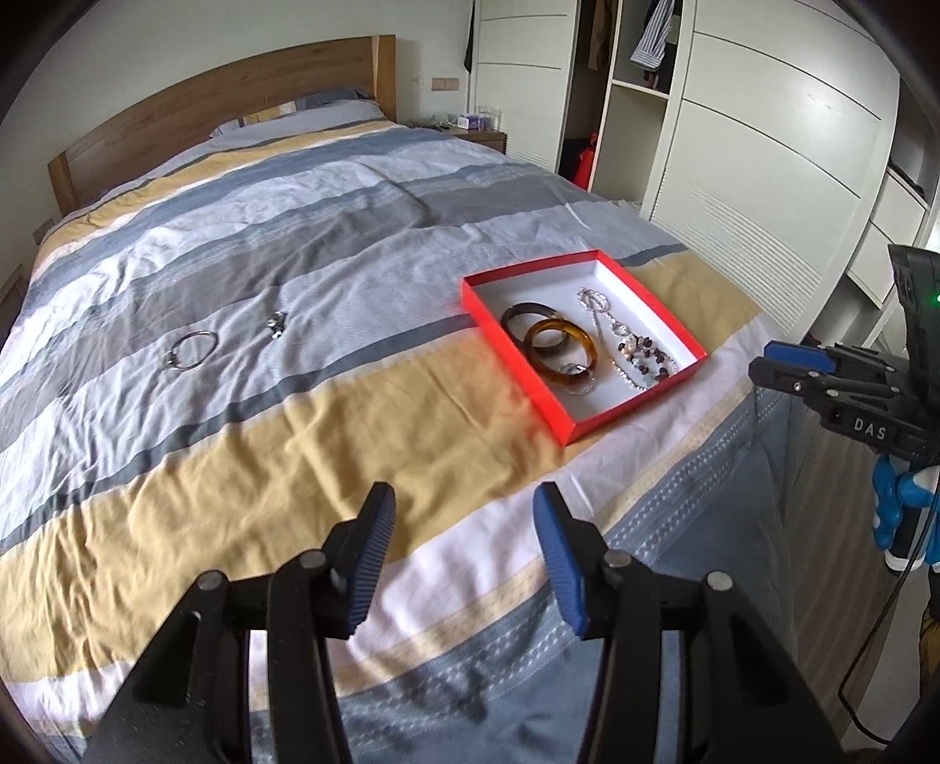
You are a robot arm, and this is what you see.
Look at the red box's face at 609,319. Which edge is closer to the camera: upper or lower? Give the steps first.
Normal (right, down, forward): x=0.06, y=-0.60, z=-0.80
Result: The lower edge

